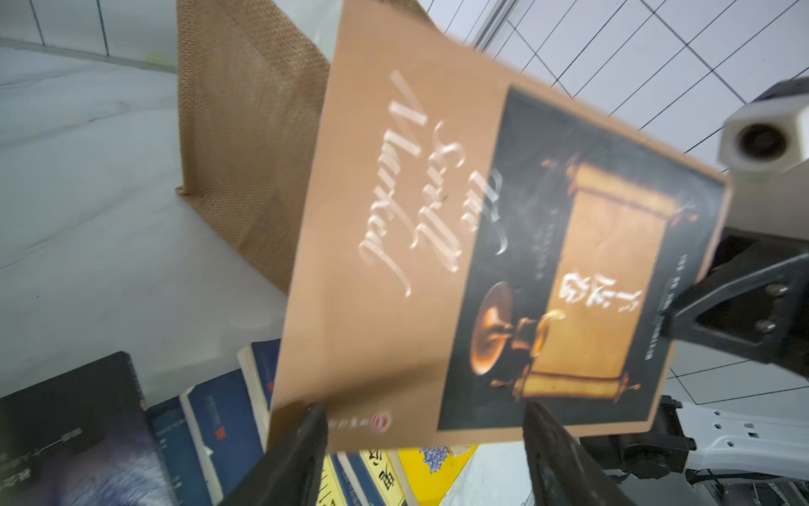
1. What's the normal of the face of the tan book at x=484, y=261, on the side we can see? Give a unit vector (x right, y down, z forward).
[0.27, 0.19, -0.94]
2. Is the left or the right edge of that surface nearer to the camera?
the left edge
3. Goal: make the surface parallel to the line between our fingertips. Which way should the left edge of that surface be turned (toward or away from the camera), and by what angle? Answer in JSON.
{"turn": "away", "degrees": 18}
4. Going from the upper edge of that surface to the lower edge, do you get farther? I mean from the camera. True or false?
true
